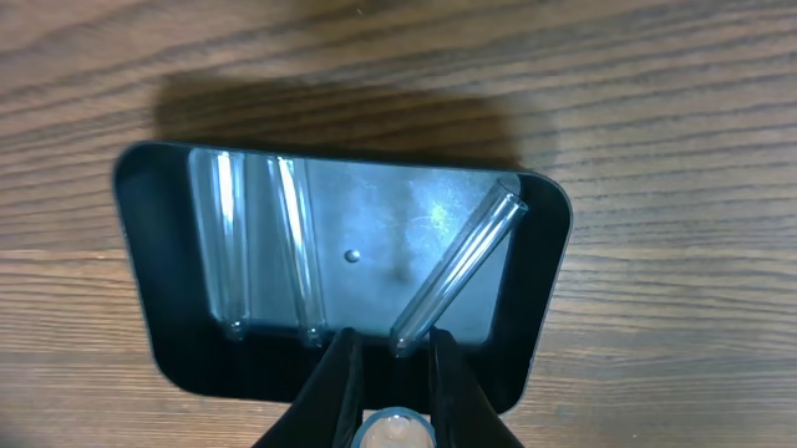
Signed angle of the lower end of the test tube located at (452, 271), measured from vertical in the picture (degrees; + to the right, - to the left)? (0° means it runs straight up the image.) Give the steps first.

Ends: lower (392, 353); upper (513, 190)
Result: -37

